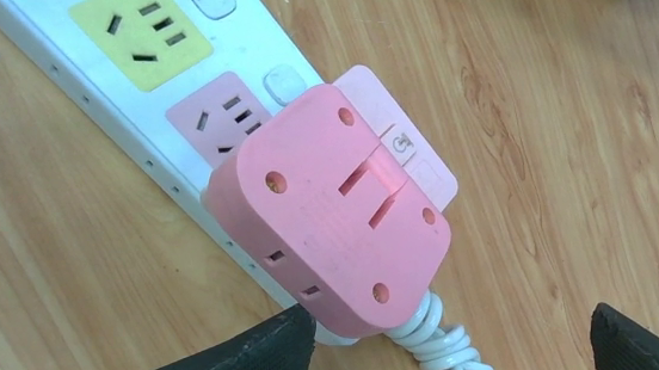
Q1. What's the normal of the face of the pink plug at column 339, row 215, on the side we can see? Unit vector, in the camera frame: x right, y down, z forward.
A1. [0.55, -0.31, -0.78]

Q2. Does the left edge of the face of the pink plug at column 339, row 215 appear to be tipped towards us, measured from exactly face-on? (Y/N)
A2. Y

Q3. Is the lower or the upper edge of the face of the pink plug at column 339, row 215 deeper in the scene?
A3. upper

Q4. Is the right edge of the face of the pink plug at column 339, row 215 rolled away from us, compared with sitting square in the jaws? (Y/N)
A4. Y

